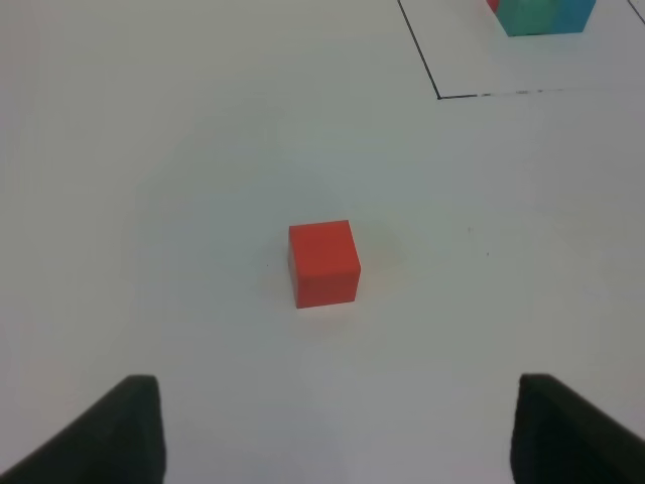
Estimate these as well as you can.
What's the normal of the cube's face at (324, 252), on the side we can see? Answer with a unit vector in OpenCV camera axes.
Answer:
[0.01, -0.55, -0.83]
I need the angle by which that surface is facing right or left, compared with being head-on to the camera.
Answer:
Right by 1°
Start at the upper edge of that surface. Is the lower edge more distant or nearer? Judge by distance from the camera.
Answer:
Nearer
